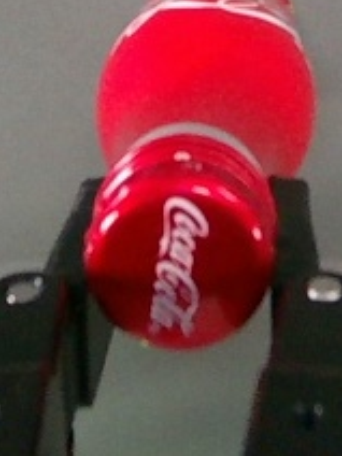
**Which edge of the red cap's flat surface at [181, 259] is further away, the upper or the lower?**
Lower

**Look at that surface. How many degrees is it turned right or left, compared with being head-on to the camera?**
4° left

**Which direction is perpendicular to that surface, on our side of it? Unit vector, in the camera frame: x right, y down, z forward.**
x=-0.07, y=0.44, z=-0.90

